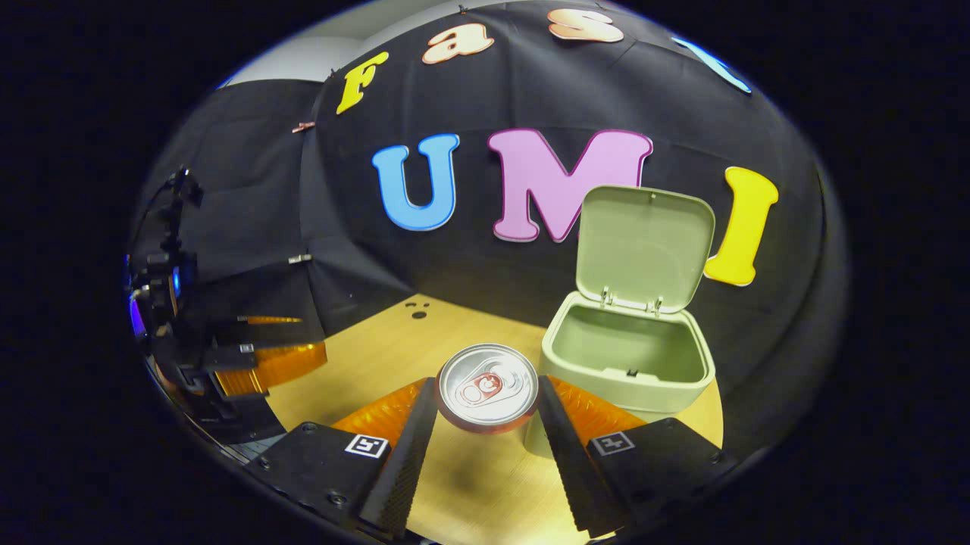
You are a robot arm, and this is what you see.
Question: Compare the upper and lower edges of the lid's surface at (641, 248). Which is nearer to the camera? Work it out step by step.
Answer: Normal (right, down, forward): (-0.51, 0.45, -0.73)
Result: Upper

